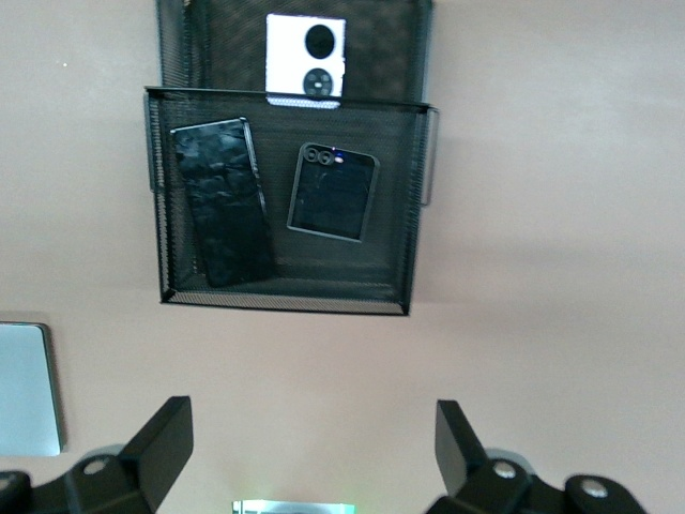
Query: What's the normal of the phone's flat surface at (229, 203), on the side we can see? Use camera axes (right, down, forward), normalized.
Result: [0.07, 0.24, -0.97]
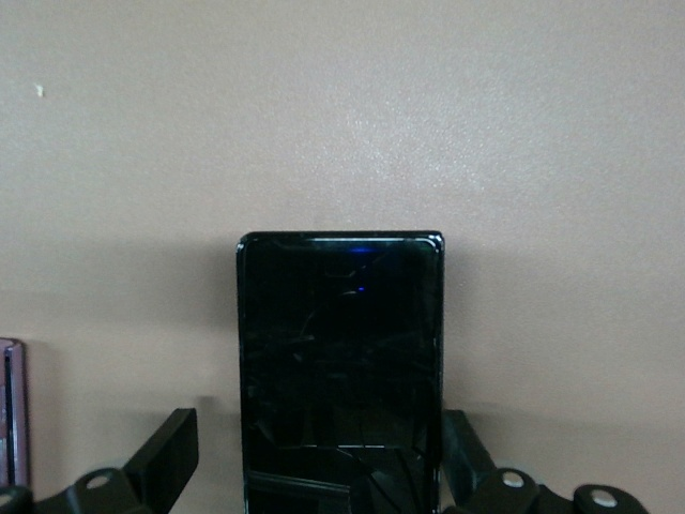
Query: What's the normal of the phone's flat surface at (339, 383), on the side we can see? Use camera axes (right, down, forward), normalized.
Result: [-0.05, 0.07, -1.00]
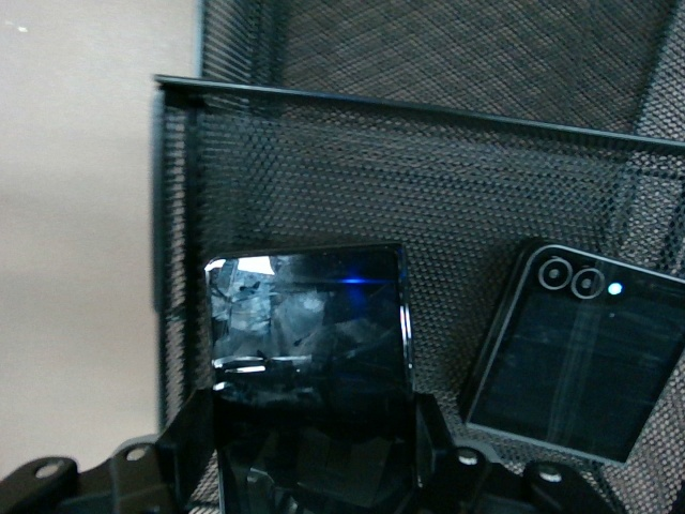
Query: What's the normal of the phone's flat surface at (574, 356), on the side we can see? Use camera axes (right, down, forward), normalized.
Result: [-0.06, 0.24, -0.97]
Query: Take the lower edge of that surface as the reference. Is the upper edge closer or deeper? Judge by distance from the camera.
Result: Closer
